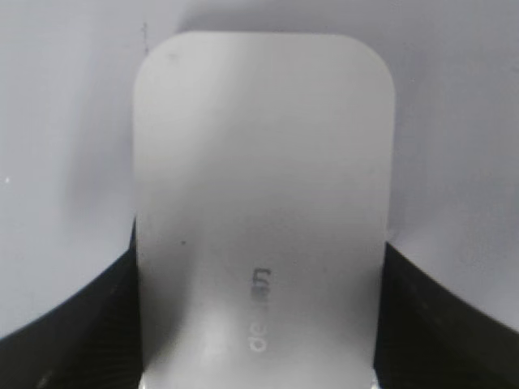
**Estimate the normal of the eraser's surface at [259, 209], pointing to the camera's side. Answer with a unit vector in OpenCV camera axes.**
x=0.00, y=0.16, z=-0.99

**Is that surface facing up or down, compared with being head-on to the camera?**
Down.

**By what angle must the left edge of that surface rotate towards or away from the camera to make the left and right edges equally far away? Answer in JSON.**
{"turn": "none", "degrees": 0}

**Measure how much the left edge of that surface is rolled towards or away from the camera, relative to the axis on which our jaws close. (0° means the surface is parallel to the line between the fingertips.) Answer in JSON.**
{"direction": "away", "degrees": 1}

